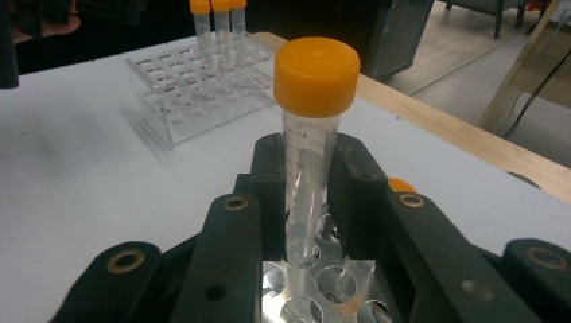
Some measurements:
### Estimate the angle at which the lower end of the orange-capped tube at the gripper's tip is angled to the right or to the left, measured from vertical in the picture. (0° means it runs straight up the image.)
Left by 5°

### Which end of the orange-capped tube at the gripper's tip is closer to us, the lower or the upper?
Upper

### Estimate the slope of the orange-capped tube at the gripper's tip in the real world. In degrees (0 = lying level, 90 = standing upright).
85°

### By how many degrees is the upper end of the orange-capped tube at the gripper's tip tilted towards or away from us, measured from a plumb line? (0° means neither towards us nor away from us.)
Towards by 5°

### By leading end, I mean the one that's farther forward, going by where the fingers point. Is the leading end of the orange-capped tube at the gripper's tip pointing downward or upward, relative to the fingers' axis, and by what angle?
Down by 61°

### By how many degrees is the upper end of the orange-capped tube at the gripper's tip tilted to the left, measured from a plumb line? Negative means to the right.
2

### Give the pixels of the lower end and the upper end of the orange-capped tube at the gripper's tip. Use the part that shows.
x=299, y=265 and x=317, y=37

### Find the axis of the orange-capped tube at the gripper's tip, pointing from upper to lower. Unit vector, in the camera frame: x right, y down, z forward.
x=0.00, y=0.68, z=0.73

